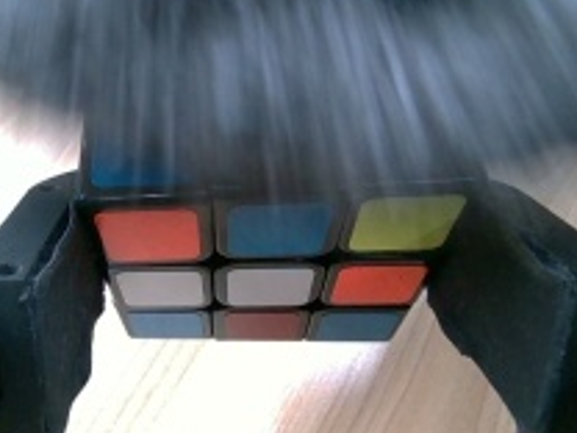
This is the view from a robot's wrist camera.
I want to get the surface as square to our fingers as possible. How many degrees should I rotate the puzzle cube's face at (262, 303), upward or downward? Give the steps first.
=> Normal (right, down, forward): (0.13, 0.63, -0.77)
Fingers: (-0.12, -0.34, 0.93)
Result: Turn it 19 degrees up.
